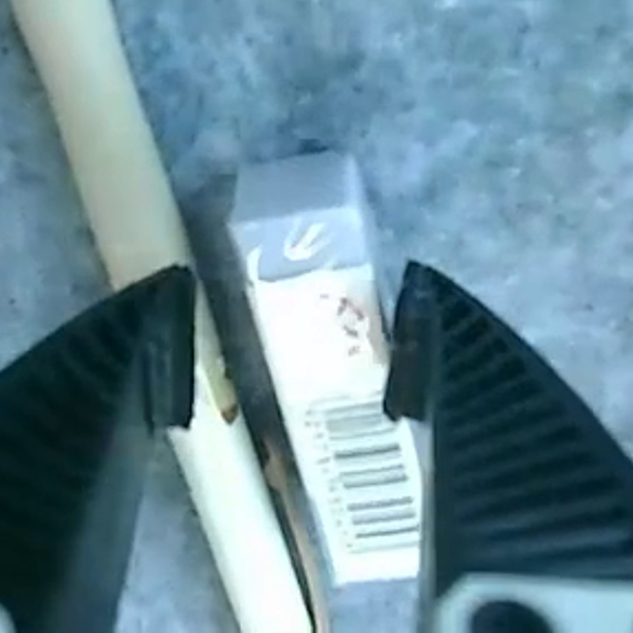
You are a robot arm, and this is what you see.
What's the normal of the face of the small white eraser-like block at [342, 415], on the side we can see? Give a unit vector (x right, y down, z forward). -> x=0.02, y=0.59, z=-0.81
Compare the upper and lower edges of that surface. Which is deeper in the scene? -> Lower.
